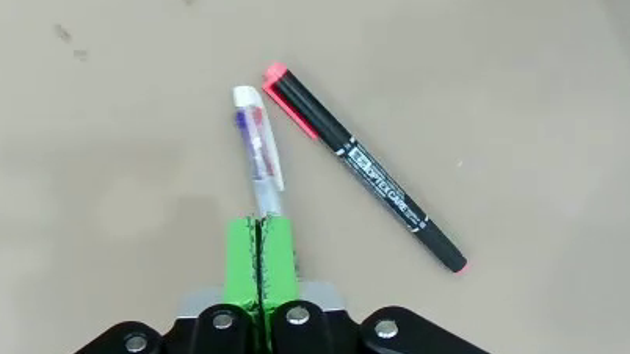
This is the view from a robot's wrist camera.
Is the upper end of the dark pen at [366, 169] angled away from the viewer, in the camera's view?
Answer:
no
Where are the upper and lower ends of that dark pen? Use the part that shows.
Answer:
[267, 70] and [464, 270]
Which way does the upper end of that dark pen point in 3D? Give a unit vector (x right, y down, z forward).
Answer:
[-0.70, -0.69, -0.18]
